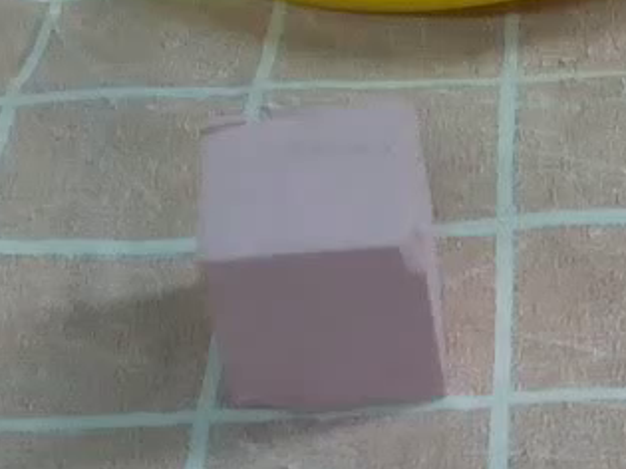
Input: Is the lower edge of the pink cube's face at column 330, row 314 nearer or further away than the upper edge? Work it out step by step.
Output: Normal (right, down, forward): x=-0.05, y=0.69, z=-0.73
Result: Further away.
